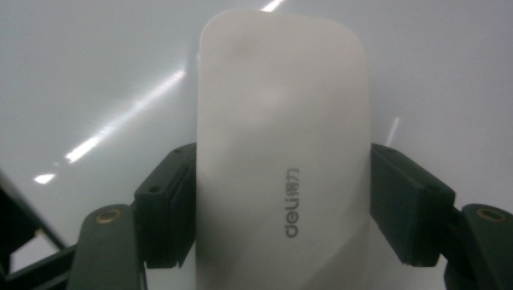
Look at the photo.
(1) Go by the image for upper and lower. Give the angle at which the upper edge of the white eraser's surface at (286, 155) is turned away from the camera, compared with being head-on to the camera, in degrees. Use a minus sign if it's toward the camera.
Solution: 4
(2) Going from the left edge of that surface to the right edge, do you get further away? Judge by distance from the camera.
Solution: Yes
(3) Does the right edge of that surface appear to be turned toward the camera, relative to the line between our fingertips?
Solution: No
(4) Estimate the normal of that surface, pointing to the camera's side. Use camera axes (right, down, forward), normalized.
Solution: x=0.14, y=-0.10, z=-0.98
